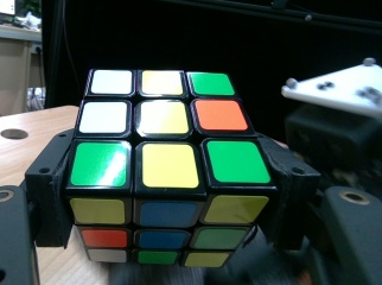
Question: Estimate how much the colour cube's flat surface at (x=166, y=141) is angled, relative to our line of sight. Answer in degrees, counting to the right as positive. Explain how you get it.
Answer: Normal (right, down, forward): (0.14, -0.65, -0.75)
Result: 6

